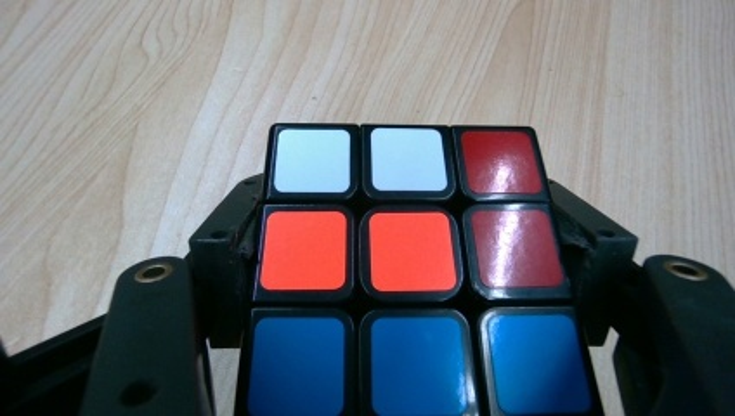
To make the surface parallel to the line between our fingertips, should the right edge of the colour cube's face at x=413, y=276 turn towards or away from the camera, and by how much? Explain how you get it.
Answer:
Normal (right, down, forward): (-0.01, -0.51, -0.86)
Line between the fingertips: (1.00, 0.00, 0.00)
Result: Turn it away from the camera by 1°.
